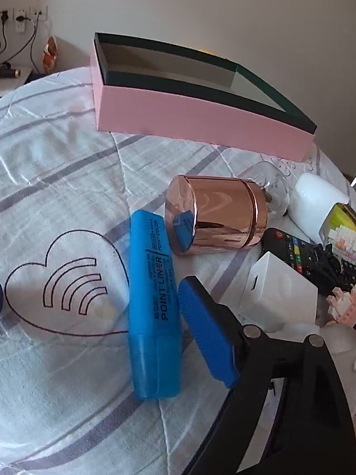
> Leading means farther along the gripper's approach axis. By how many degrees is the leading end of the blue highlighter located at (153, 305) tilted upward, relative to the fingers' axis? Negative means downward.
32
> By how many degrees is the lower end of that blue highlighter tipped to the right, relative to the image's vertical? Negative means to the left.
3
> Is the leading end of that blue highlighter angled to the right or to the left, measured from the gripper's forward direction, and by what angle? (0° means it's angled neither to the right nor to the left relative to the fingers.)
5° right
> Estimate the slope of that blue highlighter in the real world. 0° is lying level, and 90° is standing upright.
2°
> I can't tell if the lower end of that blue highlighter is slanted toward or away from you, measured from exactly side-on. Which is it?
Toward
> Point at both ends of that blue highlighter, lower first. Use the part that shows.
(156, 400) and (144, 209)
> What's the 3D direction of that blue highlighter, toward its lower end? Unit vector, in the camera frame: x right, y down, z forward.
(0.16, 0.79, -0.59)
